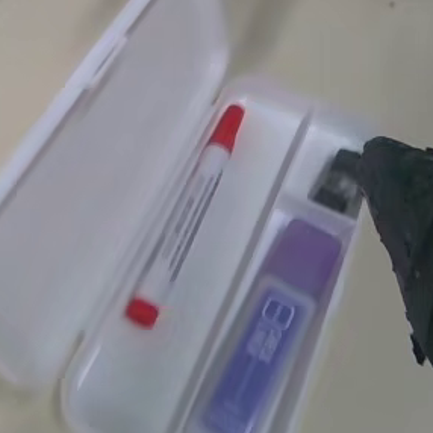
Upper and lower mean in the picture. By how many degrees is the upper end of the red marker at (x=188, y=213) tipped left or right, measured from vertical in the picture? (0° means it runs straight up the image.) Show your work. Ends: upper (x=236, y=105); lower (x=137, y=325)
Result: 24 deg right
